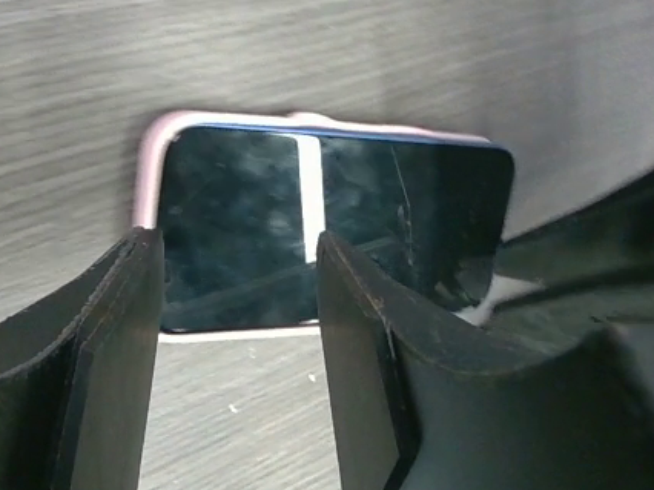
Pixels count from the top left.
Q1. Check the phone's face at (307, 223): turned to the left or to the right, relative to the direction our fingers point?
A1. To the right.

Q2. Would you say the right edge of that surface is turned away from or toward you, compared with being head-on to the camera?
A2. Away from me.

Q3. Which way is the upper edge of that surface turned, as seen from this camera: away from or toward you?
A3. Toward me.

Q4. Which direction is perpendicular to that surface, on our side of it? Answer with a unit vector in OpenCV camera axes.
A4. [0.52, 0.29, -0.81]

